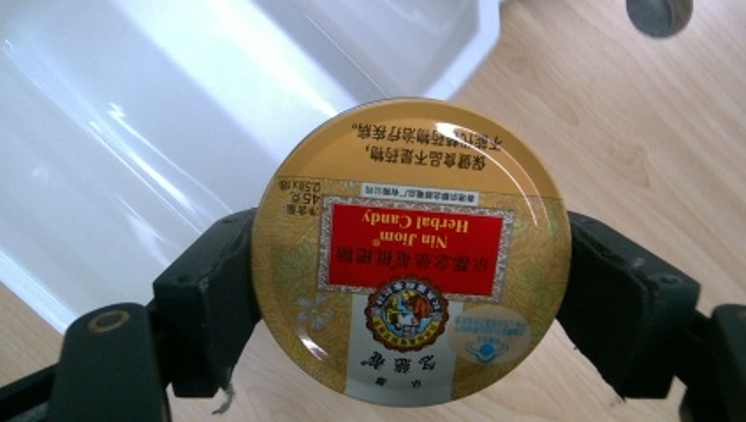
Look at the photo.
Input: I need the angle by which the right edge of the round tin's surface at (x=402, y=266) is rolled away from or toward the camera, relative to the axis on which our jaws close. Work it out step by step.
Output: Normal (right, down, forward): (0.00, 0.16, -0.99)
Line between the fingertips: (1.00, 0.01, 0.01)
Result: toward by 1°
